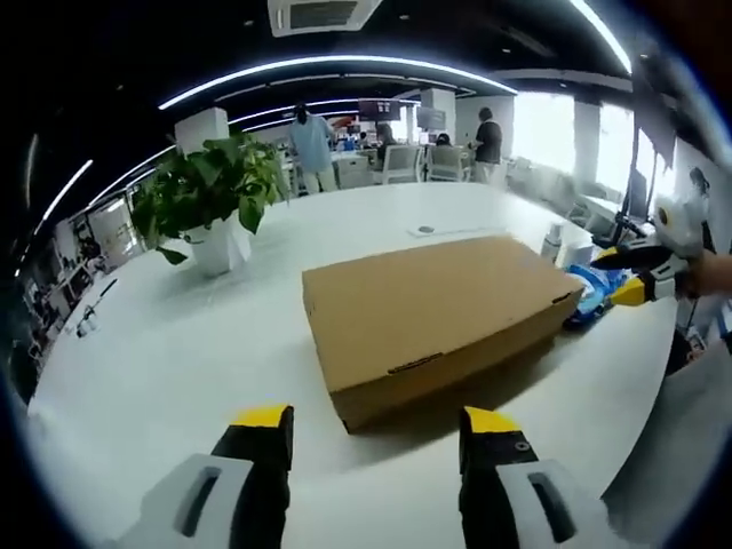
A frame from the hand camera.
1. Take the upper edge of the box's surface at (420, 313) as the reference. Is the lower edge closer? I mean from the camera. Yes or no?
yes
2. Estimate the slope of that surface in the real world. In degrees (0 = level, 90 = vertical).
1 degree
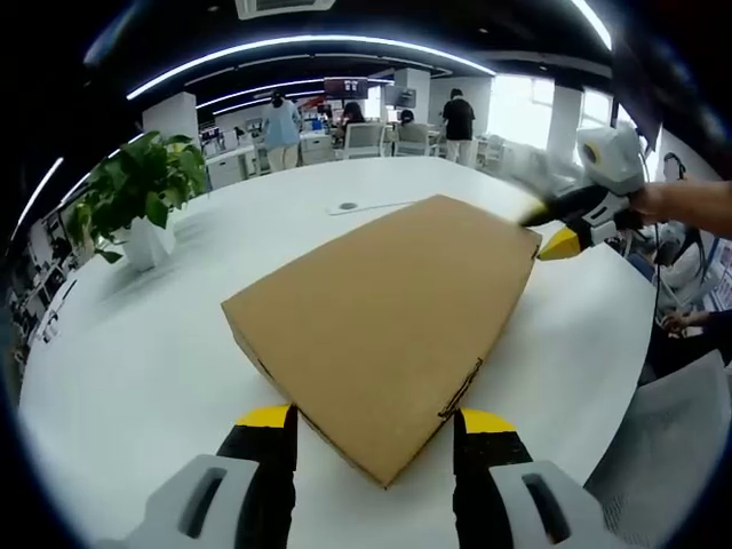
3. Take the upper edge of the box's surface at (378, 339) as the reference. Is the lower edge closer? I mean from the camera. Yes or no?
yes
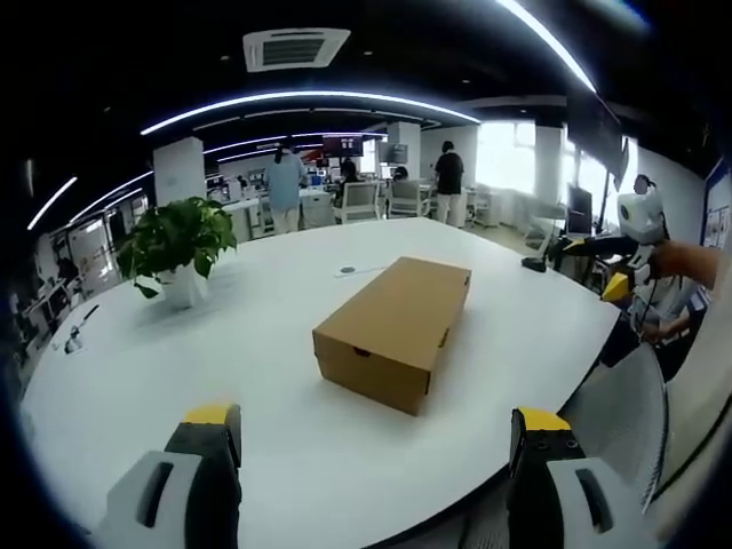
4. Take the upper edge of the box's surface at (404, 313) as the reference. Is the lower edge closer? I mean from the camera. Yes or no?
yes
